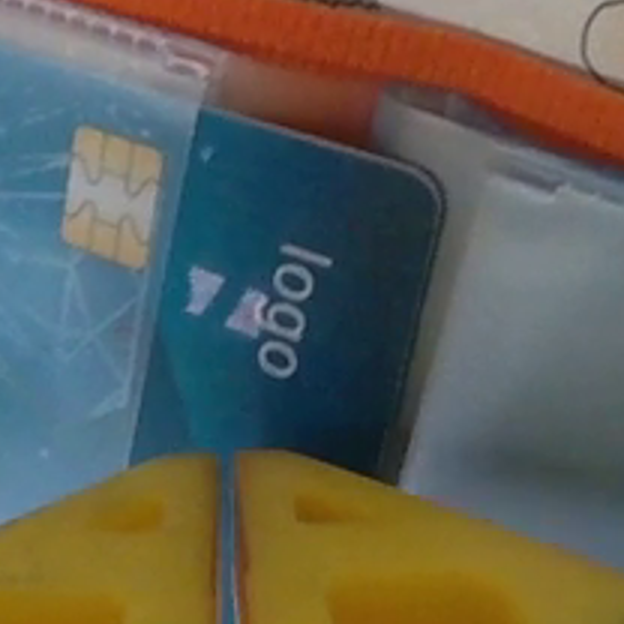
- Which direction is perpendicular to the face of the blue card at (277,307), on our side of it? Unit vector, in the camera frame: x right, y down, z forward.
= [-0.36, 0.34, -0.87]
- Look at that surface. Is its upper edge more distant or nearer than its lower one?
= Nearer
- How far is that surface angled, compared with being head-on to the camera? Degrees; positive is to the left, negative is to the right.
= 24
